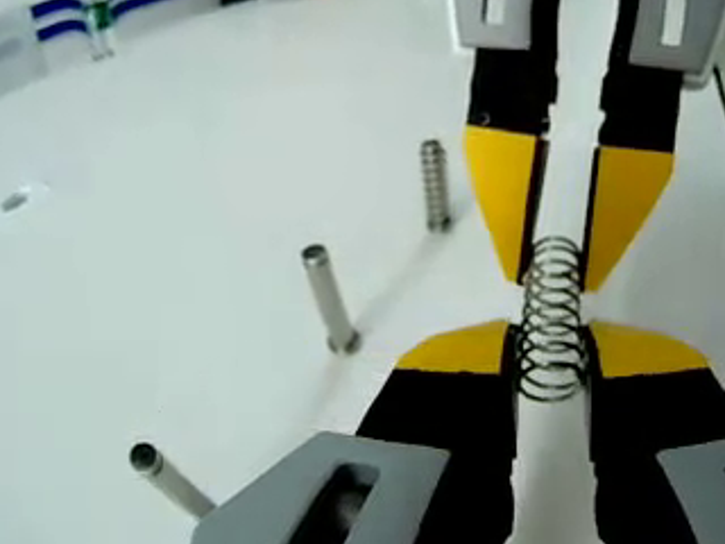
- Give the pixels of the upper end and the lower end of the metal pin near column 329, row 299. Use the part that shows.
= column 310, row 245 and column 349, row 353
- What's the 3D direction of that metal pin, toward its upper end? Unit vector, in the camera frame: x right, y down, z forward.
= [-0.18, -0.74, -0.65]
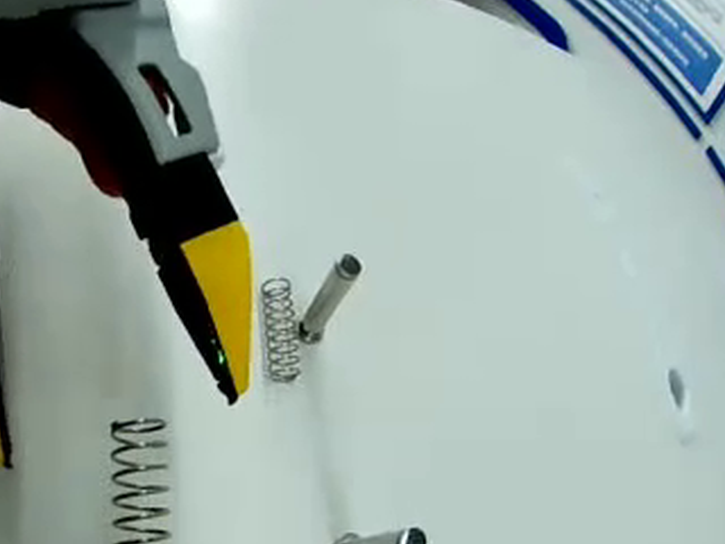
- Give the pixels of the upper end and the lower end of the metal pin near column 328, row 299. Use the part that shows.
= column 354, row 256 and column 302, row 340
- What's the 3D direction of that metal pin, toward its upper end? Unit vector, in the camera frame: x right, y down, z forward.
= [0.38, -0.56, -0.74]
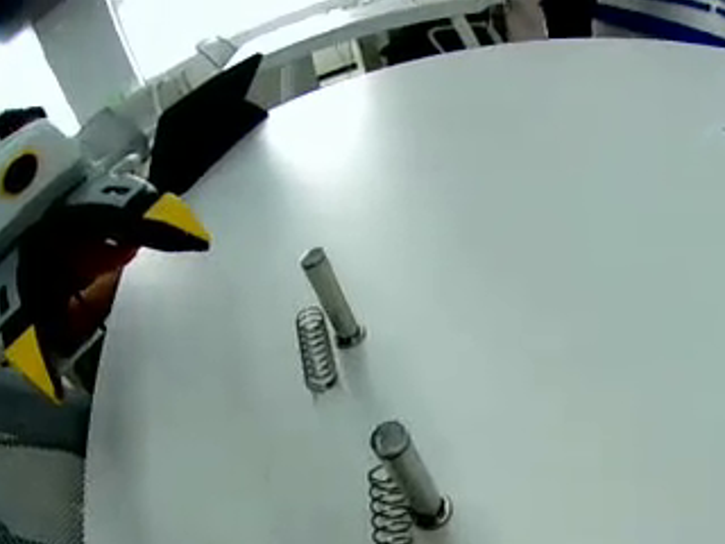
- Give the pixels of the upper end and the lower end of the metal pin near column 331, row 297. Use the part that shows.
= column 309, row 250 and column 355, row 344
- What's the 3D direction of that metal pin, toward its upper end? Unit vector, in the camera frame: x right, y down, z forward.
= [-0.31, -0.74, -0.60]
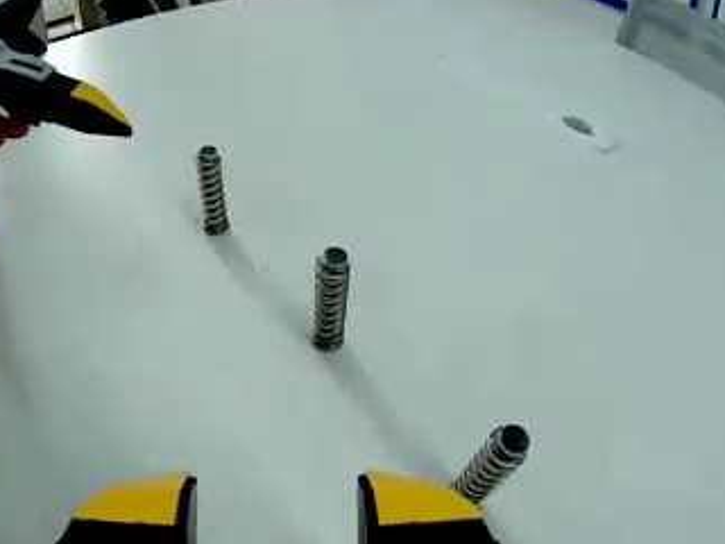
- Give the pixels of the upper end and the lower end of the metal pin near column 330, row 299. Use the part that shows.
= column 334, row 247 and column 327, row 350
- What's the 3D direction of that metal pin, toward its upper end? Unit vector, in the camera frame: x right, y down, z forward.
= [0.09, -0.72, -0.69]
